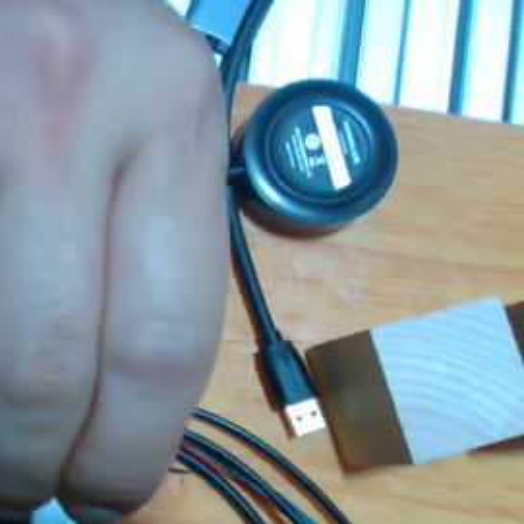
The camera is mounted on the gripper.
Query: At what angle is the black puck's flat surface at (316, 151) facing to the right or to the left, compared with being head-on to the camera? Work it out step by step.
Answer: Normal (right, down, forward): (0.32, -0.24, -0.91)
Result: right by 23 degrees
